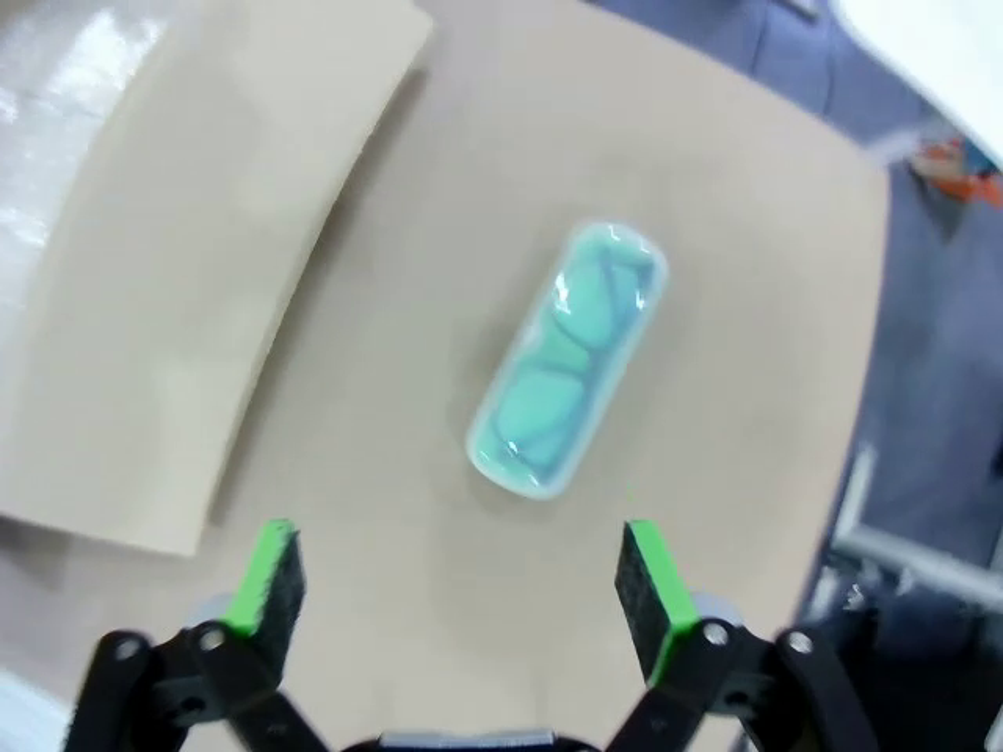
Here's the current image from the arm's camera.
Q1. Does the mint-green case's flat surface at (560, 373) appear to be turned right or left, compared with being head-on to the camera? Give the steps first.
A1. Normal (right, down, forward): (0.09, -0.02, -1.00)
Result: right

